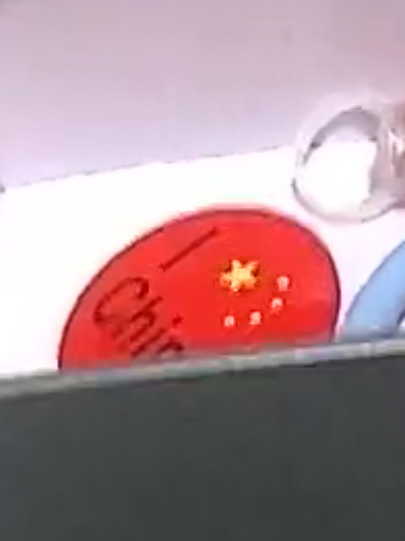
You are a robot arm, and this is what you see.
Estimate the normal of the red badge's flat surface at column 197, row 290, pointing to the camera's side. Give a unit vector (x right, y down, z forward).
(-0.28, -0.67, -0.69)
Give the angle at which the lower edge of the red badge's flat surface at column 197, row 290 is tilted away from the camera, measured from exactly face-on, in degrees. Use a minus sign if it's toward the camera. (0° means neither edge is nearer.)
-43
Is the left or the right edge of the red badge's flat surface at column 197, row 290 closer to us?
The right edge
